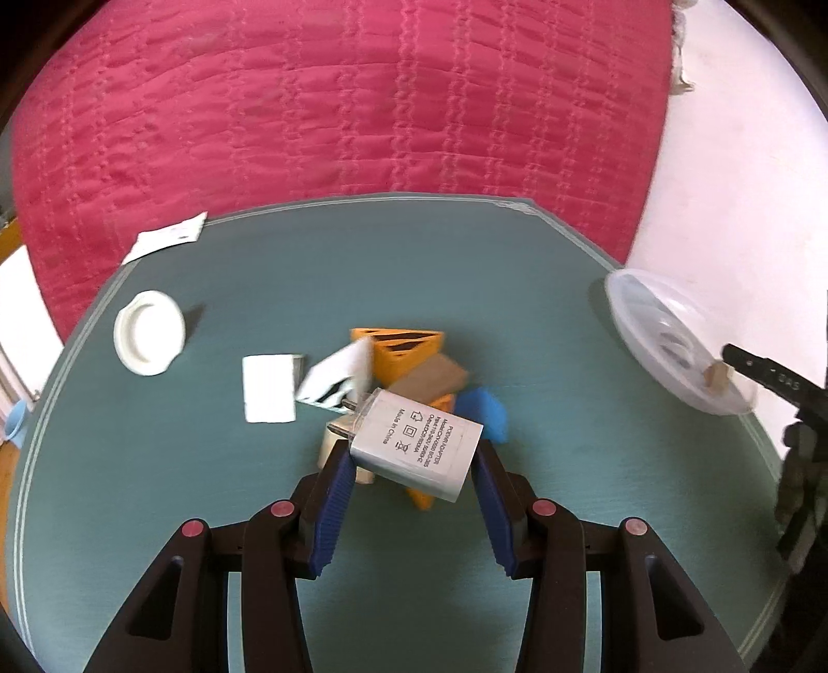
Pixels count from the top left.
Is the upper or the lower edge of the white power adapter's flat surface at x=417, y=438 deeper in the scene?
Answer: the upper edge
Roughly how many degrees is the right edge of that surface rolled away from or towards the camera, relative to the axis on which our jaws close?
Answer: away from the camera by 1 degree
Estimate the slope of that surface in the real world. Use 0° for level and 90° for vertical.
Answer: 9 degrees
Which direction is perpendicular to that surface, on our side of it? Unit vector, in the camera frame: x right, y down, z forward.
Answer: (0.02, -0.65, -0.76)
